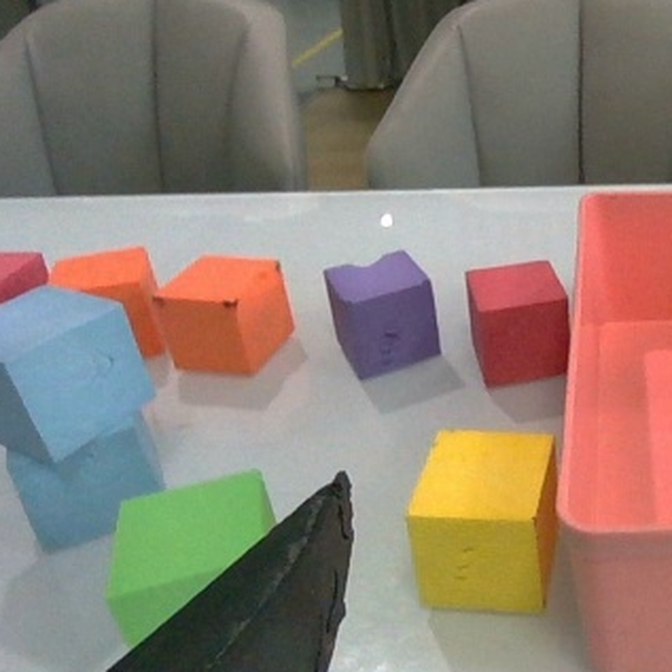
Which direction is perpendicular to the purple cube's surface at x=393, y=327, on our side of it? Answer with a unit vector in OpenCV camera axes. x=0.24, y=0.49, z=-0.83
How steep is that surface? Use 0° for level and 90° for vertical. 88°
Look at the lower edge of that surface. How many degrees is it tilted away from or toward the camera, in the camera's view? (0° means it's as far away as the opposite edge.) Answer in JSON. {"direction": "away", "degrees": 31}
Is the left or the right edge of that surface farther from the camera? right
